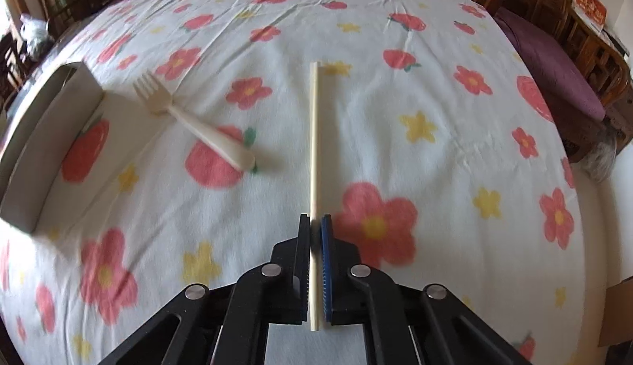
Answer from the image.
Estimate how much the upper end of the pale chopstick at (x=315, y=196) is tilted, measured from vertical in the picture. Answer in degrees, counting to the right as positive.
0

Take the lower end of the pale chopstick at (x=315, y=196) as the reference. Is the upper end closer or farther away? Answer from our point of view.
Farther away.

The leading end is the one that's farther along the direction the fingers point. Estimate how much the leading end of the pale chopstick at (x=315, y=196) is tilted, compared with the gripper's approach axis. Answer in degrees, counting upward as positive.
44

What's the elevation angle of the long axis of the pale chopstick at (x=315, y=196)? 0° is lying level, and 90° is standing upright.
1°.

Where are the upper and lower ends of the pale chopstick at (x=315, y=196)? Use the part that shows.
(x=314, y=61) and (x=316, y=330)

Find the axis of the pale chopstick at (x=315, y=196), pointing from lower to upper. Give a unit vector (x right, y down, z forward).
[-0.01, -0.89, 0.45]

